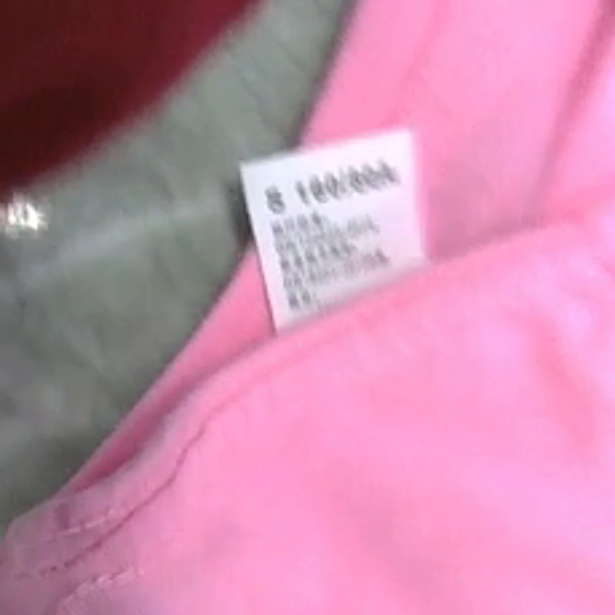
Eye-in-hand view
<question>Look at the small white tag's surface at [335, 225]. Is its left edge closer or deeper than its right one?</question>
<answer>Closer</answer>
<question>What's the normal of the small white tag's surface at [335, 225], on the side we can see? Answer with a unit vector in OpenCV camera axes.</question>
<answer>(0.28, -0.03, -0.96)</answer>
